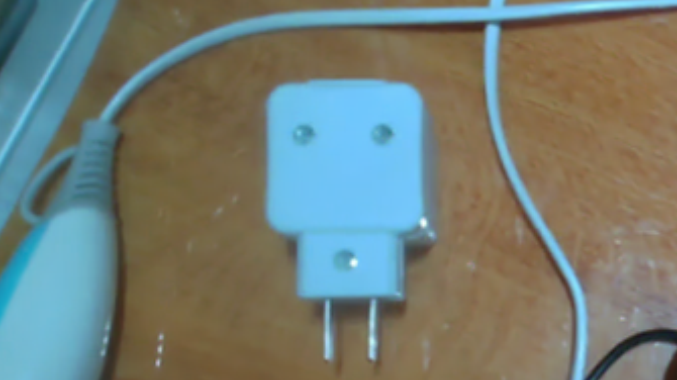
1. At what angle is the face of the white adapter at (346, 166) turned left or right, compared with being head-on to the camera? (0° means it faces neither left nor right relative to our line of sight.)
left by 14 deg
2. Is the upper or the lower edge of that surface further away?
upper
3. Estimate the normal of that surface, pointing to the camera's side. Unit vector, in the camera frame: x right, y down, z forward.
x=-0.25, y=-0.20, z=-0.95
